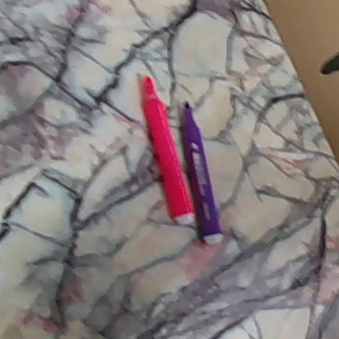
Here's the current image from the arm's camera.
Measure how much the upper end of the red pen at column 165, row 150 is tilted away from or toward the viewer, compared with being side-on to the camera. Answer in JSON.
{"direction": "away", "degrees": 10}
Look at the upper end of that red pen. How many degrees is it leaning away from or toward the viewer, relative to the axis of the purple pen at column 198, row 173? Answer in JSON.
{"direction": "toward", "degrees": 6}
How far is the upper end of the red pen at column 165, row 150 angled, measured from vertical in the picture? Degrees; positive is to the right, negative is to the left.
-16
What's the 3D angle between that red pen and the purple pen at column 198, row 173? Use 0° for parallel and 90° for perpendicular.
8 deg
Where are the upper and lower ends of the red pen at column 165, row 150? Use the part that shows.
column 145, row 75 and column 187, row 225
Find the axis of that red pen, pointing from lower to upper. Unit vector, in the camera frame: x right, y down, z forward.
x=-0.27, y=-0.95, z=0.14
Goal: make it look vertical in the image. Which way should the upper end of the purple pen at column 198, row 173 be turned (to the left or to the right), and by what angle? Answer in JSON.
{"turn": "right", "degrees": 12}
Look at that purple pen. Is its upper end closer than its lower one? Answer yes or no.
no
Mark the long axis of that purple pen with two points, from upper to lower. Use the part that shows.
column 184, row 104 and column 213, row 242
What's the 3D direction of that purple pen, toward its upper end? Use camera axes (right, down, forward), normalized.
x=-0.18, y=-0.95, z=0.25
